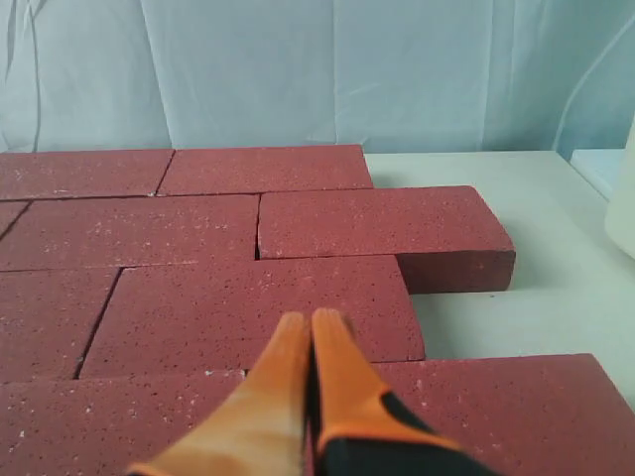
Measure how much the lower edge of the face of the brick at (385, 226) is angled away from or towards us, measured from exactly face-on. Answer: 56 degrees towards
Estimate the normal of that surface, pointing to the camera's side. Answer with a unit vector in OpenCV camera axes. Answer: (-0.01, -0.81, -0.58)
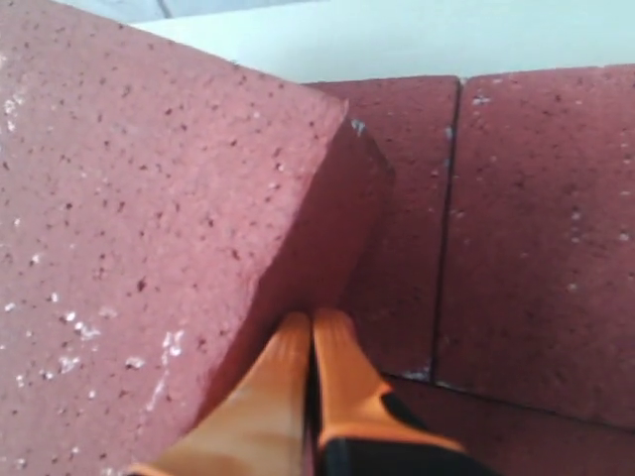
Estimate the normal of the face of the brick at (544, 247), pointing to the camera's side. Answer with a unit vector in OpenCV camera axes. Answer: (-0.43, -0.19, -0.88)
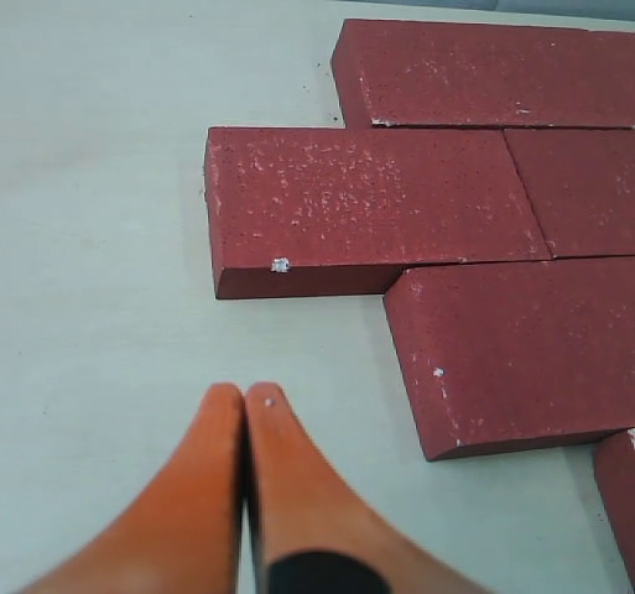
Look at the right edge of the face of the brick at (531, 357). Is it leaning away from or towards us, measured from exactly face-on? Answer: Away
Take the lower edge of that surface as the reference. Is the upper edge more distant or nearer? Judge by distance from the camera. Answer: More distant
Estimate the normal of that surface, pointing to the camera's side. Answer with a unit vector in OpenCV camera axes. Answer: (0.24, -0.43, -0.87)
